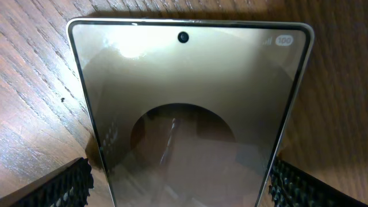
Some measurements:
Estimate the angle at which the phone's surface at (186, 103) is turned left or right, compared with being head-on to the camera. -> 3° left.
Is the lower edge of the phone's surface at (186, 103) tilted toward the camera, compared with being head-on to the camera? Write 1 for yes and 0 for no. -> 0
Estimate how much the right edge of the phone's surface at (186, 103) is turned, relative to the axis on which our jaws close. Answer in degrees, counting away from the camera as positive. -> -3
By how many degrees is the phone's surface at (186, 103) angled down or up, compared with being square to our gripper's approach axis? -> 3° down.
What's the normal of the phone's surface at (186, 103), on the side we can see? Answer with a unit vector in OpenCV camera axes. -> (-0.06, 0.49, -0.87)
